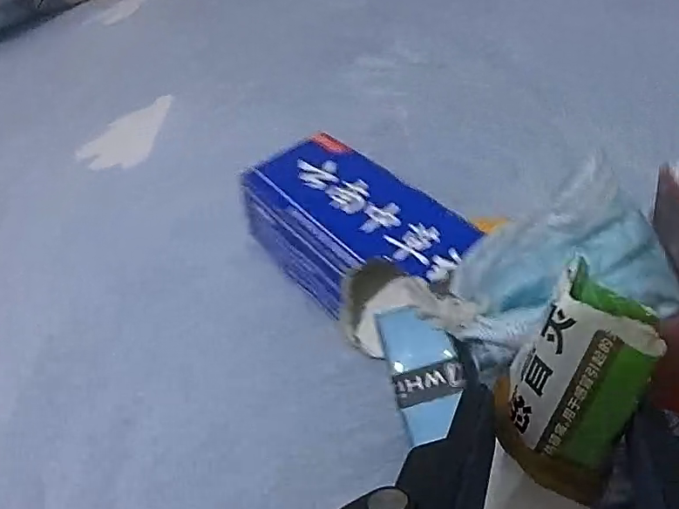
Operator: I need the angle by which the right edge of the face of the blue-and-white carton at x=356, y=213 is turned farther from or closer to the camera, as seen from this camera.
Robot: 7° closer.
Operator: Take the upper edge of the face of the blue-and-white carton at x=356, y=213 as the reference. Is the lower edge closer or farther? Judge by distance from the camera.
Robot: Closer.
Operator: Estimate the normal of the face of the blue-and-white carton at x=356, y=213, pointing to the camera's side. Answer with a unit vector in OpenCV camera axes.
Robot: [-0.12, -0.61, -0.78]
